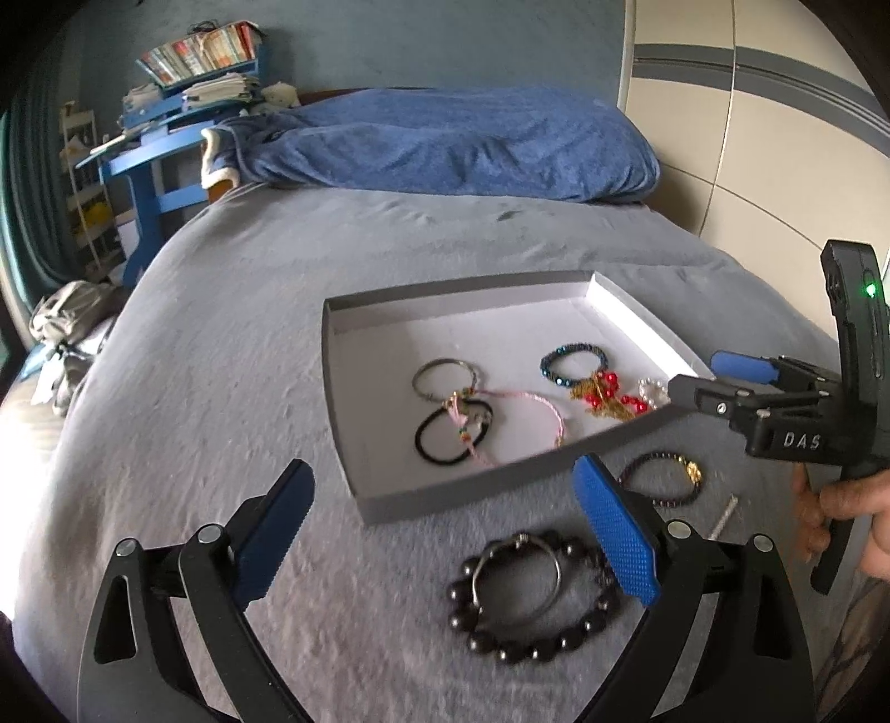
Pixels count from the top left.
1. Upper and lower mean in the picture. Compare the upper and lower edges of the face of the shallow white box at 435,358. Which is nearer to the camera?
The lower edge
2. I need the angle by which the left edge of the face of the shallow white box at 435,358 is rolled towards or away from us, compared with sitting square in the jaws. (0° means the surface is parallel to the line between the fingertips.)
2 deg towards us
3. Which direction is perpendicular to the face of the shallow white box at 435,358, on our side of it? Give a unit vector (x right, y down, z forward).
[0.05, -0.76, -0.65]
